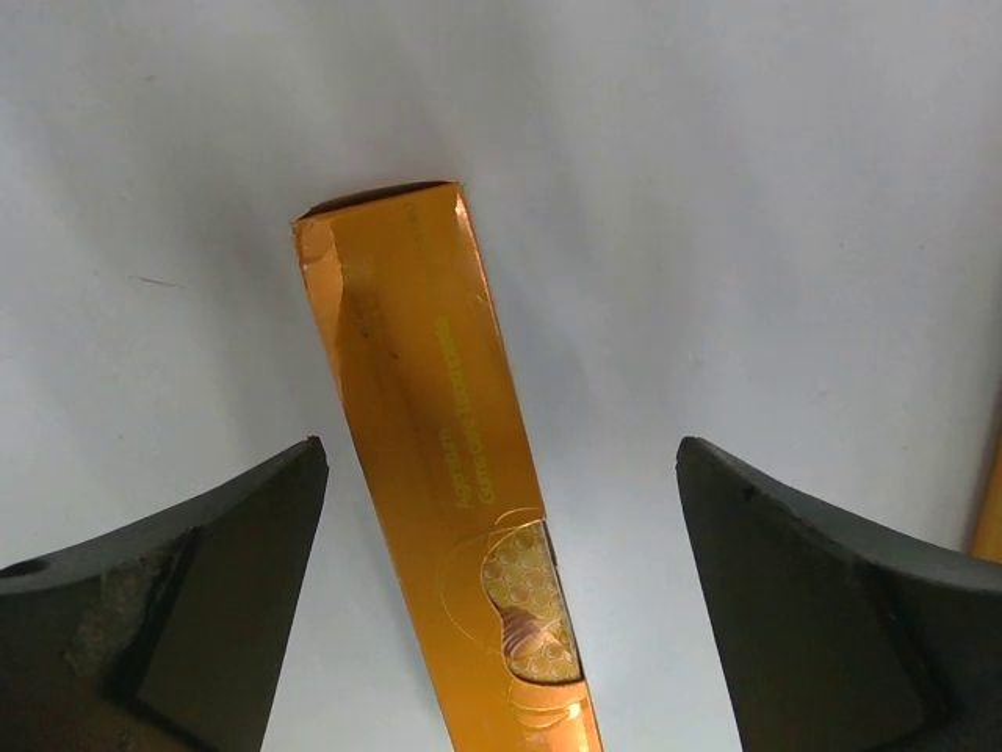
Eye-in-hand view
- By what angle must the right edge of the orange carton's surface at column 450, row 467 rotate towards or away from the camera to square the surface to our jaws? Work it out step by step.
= Normal (right, down, forward): x=0.04, y=0.24, z=-0.97
Line between the fingertips: x=1.00, y=-0.01, z=-0.01
Result: turn it towards the camera by 3 degrees
